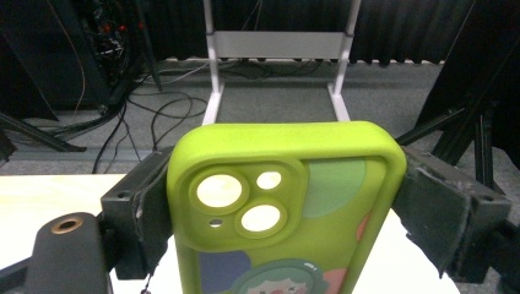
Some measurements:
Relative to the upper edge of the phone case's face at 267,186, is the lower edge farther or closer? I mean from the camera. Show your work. Normal (right, down, forward): [0.15, 0.45, -0.88]
Result: Farther.
